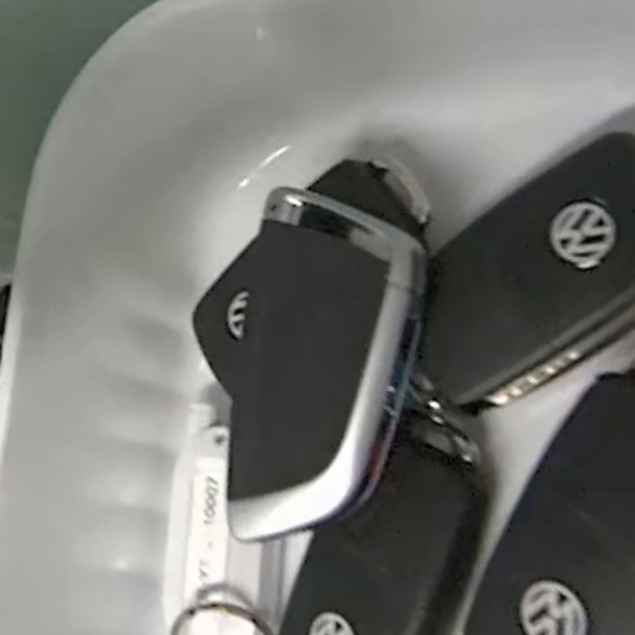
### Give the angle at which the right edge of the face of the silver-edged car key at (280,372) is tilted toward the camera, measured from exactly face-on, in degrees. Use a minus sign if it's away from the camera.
34

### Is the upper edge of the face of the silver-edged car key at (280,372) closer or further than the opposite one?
Further

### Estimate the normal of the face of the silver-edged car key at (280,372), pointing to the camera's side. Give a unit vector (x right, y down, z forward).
(-0.52, -0.25, -0.82)

